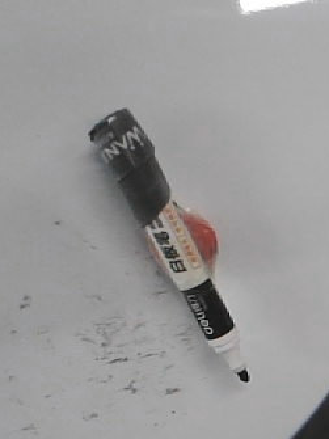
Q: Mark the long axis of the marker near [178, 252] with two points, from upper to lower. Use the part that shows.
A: [105, 115] and [246, 381]
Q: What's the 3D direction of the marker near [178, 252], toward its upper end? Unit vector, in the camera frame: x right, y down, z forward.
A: [-0.42, -0.87, -0.24]
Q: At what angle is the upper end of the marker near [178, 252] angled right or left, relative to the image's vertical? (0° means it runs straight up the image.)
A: Left by 28°
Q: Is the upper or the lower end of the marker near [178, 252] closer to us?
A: Upper
